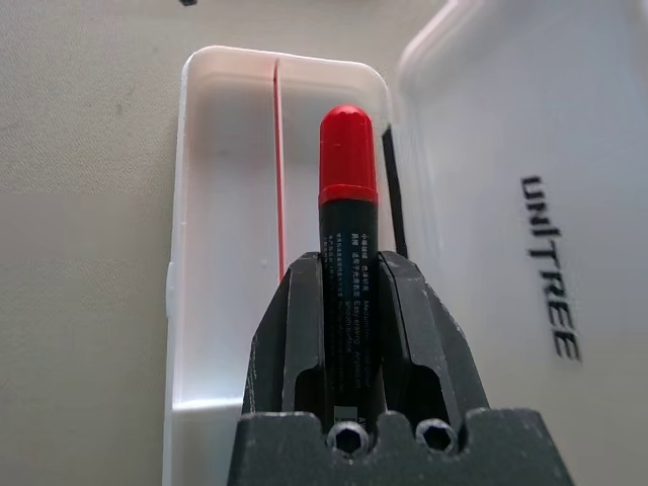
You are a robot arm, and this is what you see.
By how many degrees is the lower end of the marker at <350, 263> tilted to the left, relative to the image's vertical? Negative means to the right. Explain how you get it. Ends: lower <351, 427>; upper <348, 105>
Result: -1
